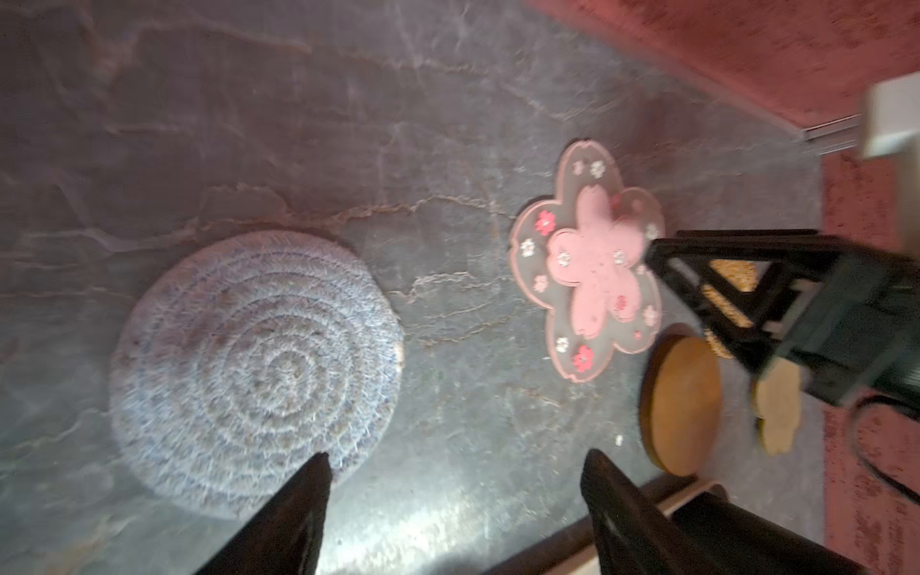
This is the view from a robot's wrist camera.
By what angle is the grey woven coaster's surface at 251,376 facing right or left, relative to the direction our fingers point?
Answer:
Right by 31 degrees.
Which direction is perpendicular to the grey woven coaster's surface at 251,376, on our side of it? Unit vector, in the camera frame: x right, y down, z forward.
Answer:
x=0.48, y=0.00, z=-0.88
